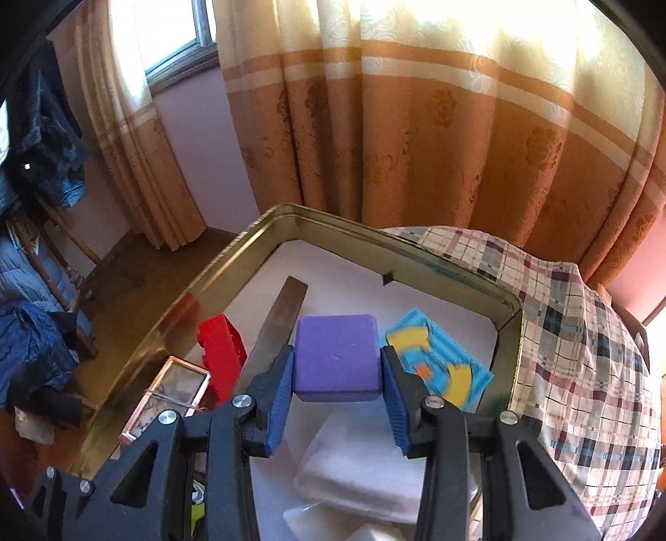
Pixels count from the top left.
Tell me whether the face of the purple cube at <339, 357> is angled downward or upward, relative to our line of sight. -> up
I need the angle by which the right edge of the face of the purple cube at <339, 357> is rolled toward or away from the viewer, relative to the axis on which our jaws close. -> 5° toward
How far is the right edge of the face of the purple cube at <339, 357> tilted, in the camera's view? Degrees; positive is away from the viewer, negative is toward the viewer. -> -4
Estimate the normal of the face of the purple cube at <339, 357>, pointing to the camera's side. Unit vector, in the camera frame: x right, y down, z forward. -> (-0.09, -0.65, -0.76)
